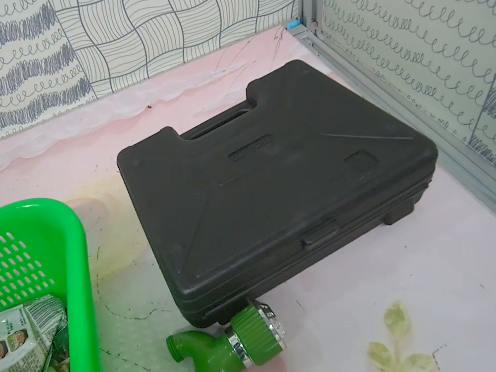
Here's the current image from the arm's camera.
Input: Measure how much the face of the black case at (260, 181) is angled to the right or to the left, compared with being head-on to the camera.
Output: To the left by 7 degrees
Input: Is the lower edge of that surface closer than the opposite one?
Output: Yes
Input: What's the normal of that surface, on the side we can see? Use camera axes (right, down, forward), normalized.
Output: [-0.11, -0.68, -0.73]
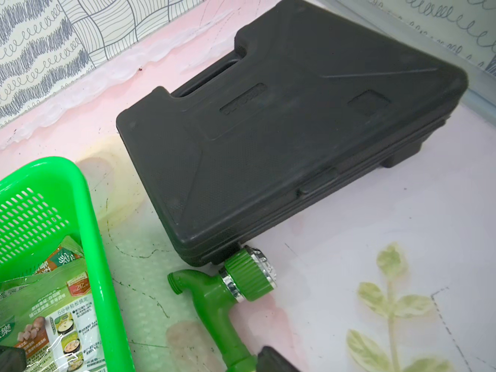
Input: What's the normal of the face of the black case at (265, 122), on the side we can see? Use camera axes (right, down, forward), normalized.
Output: [-0.03, -0.53, -0.85]
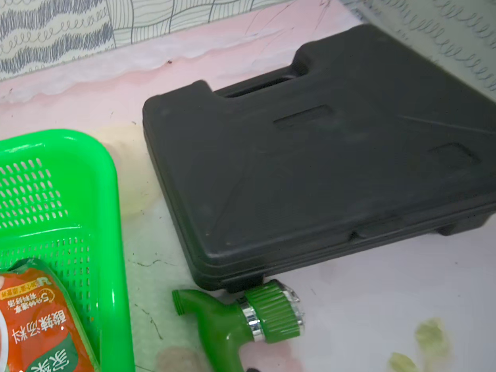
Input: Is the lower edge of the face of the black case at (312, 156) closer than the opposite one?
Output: Yes
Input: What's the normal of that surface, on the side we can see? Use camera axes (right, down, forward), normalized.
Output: [0.16, -0.62, -0.76]
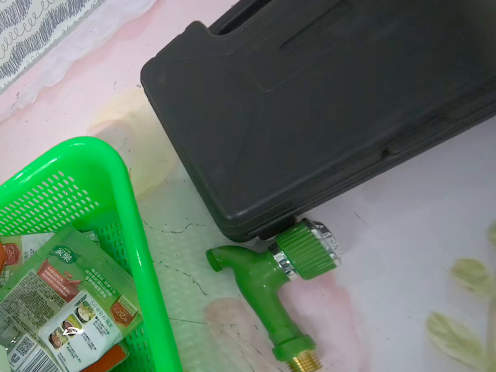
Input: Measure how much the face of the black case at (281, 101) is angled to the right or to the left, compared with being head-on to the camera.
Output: To the left by 5 degrees
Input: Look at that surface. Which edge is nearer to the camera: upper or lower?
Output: The lower edge
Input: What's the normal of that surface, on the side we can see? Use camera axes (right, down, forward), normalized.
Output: [-0.10, -0.40, -0.91]
